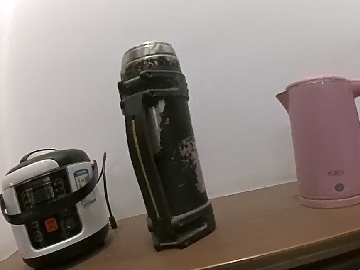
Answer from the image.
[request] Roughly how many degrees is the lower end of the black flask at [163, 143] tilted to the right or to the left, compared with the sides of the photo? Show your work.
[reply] Ends: lower [185, 246]; upper [149, 41]
Result: 10° right.
